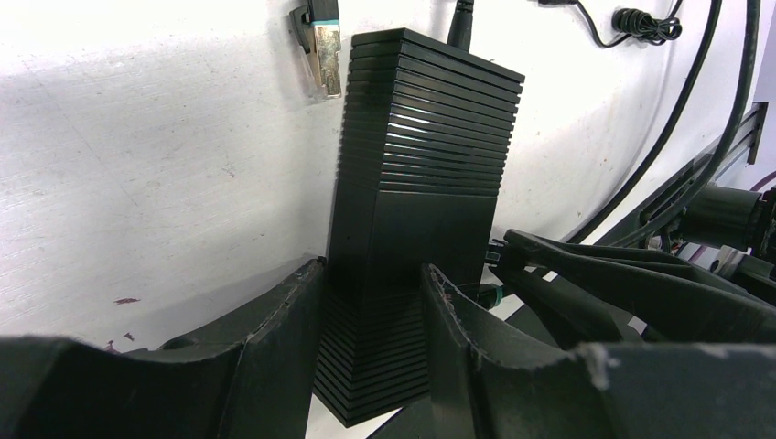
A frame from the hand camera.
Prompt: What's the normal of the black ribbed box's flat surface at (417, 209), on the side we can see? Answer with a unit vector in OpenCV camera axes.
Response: x=0.58, y=0.23, z=-0.78

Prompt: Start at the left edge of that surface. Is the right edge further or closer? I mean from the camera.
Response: Further

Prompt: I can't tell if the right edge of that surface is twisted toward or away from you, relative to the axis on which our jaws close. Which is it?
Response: Away

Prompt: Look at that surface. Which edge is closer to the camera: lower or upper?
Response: Upper

